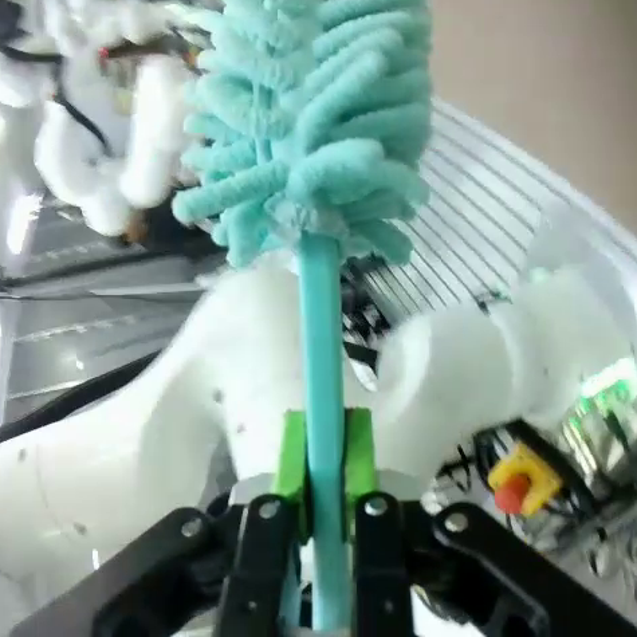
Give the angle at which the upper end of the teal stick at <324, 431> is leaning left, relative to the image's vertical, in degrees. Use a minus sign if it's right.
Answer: 3
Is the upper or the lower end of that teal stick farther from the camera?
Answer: the lower end
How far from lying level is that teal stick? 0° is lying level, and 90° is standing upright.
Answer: 8°
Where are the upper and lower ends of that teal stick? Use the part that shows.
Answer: <315, 233> and <333, 629>
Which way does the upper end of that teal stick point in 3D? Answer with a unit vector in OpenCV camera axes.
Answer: (-0.05, -0.99, -0.11)
